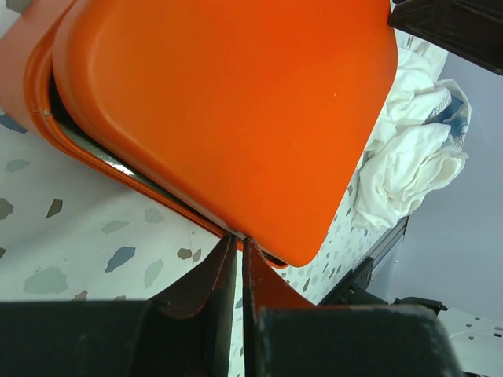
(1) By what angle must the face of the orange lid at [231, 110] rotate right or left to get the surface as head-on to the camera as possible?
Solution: turn it left by 42 degrees
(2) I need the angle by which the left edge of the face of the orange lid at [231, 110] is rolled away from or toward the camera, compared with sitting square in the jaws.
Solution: toward the camera by 45 degrees
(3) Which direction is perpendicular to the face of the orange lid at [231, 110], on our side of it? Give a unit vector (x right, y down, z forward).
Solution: [0.71, 0.19, -0.68]
